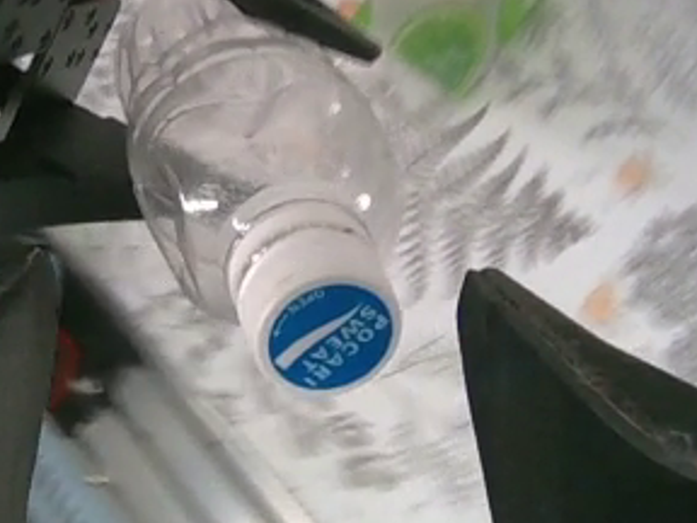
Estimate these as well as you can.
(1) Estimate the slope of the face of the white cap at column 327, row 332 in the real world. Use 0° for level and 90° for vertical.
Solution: 61°
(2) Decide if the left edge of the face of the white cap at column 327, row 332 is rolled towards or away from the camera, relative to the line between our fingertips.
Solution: towards the camera
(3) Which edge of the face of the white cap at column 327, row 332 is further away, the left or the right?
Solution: the right edge
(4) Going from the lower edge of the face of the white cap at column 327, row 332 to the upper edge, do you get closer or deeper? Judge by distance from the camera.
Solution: closer
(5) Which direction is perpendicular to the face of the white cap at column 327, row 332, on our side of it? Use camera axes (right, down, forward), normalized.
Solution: (0.26, 0.49, -0.83)
